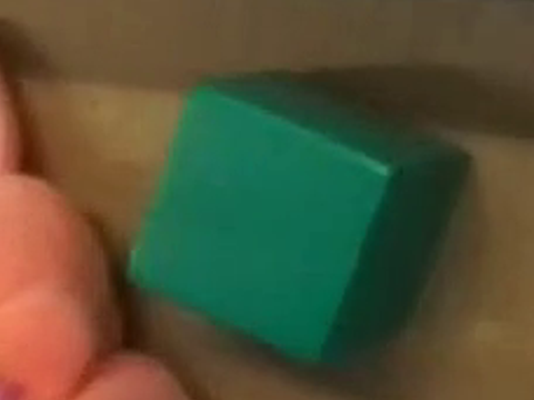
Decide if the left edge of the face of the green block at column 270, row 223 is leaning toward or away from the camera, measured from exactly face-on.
Away
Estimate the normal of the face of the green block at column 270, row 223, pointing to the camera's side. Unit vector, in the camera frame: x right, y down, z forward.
[-0.47, 0.09, -0.88]
